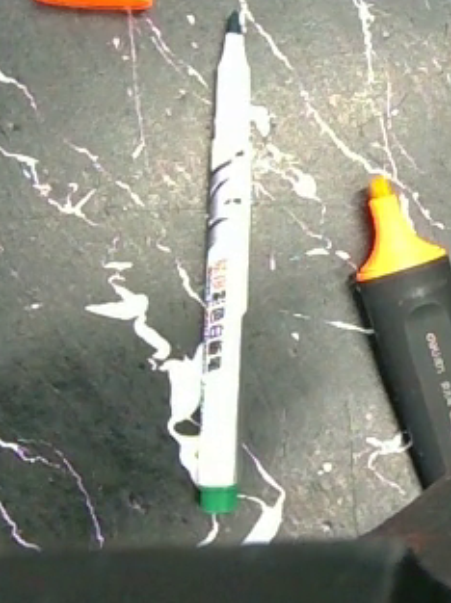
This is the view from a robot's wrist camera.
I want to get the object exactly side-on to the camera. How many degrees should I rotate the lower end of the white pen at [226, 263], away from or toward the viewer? turn it away from the viewer by 4 degrees
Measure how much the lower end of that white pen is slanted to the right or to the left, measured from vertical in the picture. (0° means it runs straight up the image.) left by 2 degrees
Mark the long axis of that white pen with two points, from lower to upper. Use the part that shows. [217, 513] and [237, 12]
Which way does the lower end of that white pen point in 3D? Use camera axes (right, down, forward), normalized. [-0.03, 1.00, -0.03]
